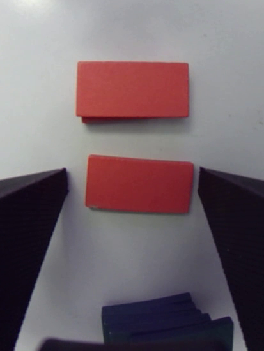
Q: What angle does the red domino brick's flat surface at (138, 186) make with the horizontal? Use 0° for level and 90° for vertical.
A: 2°.
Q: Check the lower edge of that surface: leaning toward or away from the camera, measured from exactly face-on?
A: Away.
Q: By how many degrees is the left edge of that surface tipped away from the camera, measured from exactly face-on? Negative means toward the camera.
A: -3
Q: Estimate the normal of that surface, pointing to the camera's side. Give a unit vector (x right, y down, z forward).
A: [0.03, 0.16, -0.99]
